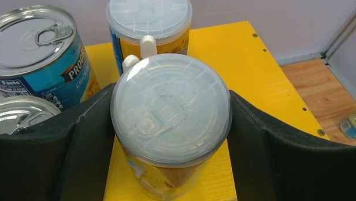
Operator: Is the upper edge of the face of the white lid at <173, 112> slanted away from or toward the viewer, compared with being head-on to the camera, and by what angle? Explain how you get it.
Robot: Normal (right, down, forward): (0.06, -0.41, -0.91)
Result: 21° away from the viewer
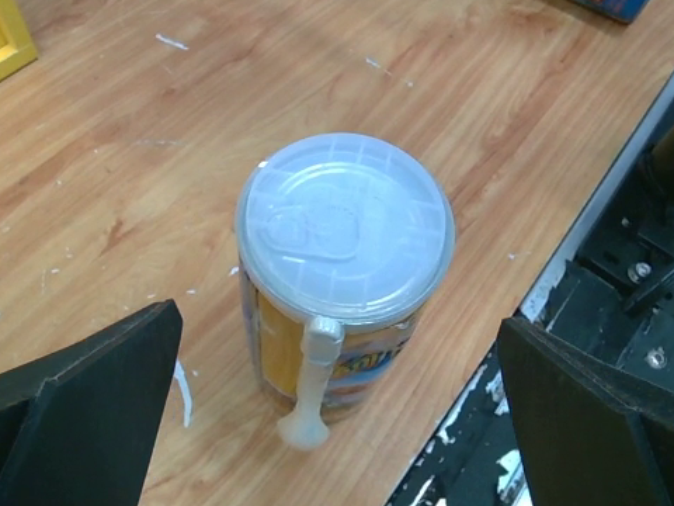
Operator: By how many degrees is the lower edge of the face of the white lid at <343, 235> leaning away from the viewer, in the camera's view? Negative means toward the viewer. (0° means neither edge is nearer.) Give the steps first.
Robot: Normal (right, down, forward): (0.07, -0.39, -0.92)
Result: -25
